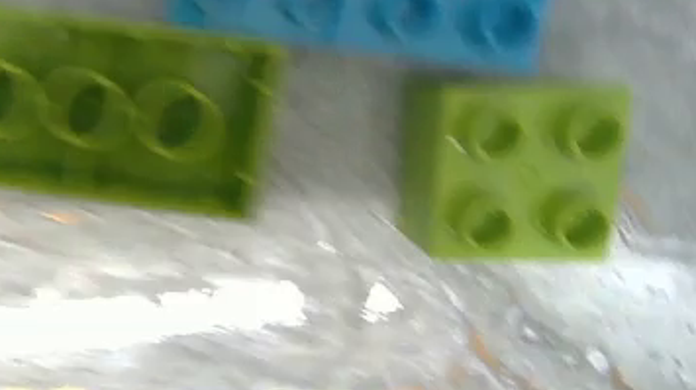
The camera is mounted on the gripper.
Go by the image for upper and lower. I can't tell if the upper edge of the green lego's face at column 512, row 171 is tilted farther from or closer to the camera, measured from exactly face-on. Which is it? closer
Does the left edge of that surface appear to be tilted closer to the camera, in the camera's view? yes
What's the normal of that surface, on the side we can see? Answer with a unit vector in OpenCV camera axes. x=0.18, y=0.20, z=-0.96
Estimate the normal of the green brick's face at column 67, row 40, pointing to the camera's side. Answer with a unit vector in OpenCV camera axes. x=0.24, y=0.27, z=-0.93
